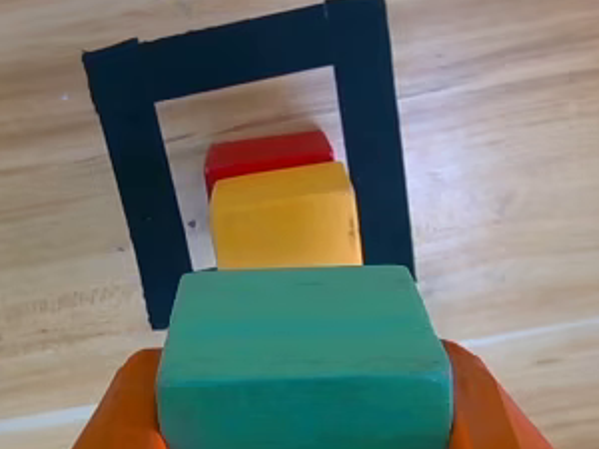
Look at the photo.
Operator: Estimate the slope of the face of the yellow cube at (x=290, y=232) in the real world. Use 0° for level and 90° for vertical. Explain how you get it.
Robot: Normal (right, down, forward): [-0.02, 0.25, -0.97]
Up: [0.06, 0.26, -0.96]
Result: 5°
